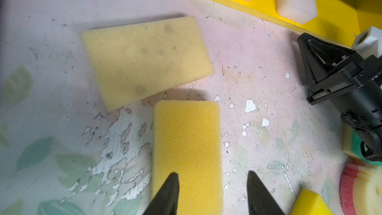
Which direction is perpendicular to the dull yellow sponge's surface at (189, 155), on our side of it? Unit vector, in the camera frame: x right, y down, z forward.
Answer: (0.30, -0.07, -0.95)
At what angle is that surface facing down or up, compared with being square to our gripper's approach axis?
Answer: 38° up.
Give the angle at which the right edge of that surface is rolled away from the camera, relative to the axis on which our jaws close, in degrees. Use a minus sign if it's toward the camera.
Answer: 24
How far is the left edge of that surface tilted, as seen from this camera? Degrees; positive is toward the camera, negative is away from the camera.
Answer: 18
